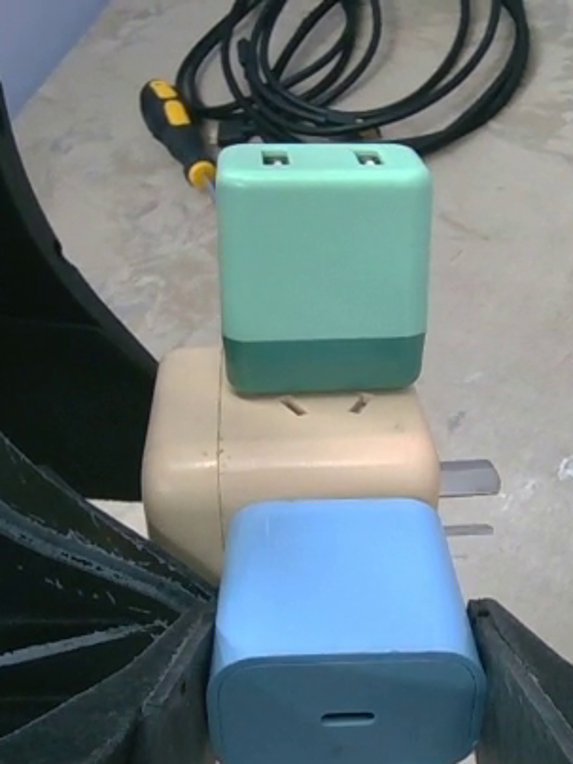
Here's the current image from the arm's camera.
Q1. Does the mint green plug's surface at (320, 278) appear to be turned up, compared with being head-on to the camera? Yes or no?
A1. no

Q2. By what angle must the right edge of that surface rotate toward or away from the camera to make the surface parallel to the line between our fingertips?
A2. turn it 5° toward the camera

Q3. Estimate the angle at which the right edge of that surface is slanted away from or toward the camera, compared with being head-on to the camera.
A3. 3° away

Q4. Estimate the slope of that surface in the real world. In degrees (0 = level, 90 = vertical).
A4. 61°

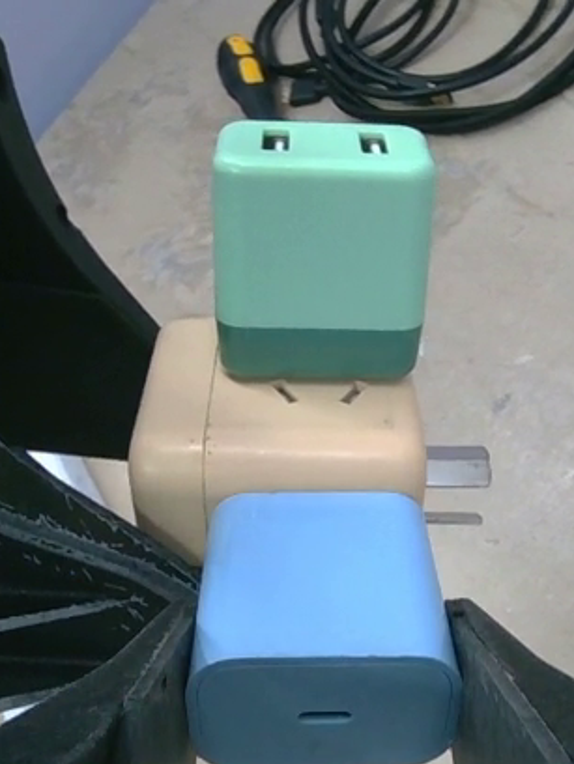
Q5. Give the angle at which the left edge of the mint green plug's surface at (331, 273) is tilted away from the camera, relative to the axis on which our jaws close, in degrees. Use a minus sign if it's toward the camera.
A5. 0

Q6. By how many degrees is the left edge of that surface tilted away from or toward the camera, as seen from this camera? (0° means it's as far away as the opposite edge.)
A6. 0°

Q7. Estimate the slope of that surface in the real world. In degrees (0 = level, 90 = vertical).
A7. 65°

